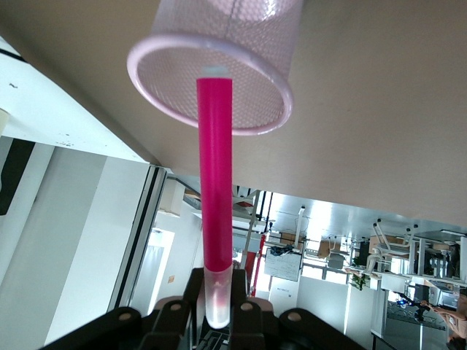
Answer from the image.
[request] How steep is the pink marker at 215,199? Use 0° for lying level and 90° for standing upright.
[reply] 57°
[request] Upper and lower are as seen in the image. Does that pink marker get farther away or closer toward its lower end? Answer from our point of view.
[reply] farther away
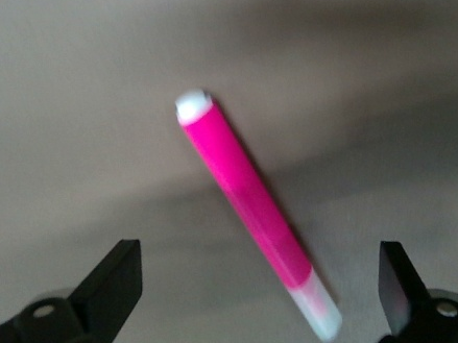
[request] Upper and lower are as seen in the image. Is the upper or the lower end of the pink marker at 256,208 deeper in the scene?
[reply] lower
